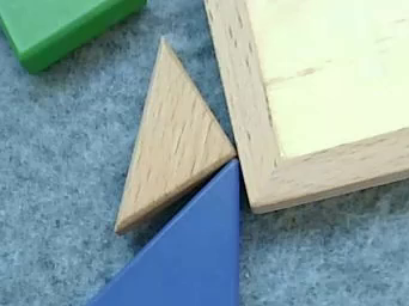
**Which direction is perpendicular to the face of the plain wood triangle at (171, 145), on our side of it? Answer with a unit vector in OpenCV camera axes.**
x=-0.14, y=-0.30, z=-0.94

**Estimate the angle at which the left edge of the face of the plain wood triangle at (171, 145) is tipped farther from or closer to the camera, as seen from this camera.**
Farther by 12°.

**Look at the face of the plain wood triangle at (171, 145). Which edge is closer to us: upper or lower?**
Lower.

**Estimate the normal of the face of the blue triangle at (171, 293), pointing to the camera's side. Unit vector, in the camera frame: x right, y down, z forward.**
x=-0.11, y=-0.31, z=-0.94

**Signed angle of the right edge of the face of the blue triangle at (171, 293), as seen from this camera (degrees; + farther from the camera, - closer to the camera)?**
-10

